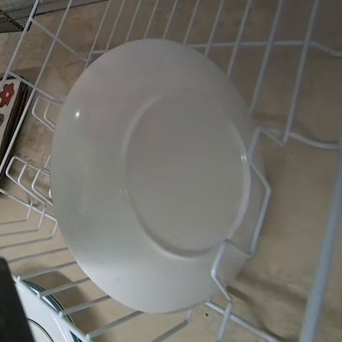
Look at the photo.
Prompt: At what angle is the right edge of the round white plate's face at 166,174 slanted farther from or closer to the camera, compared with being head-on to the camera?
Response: Farther by 43 degrees.

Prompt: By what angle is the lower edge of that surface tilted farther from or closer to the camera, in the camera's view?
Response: Farther by 7 degrees.

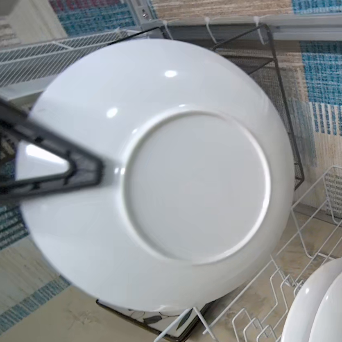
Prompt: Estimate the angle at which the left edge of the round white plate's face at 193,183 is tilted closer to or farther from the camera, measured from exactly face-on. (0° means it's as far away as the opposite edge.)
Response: Closer by 13 degrees.

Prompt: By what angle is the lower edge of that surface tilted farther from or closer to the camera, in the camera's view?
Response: Farther by 3 degrees.

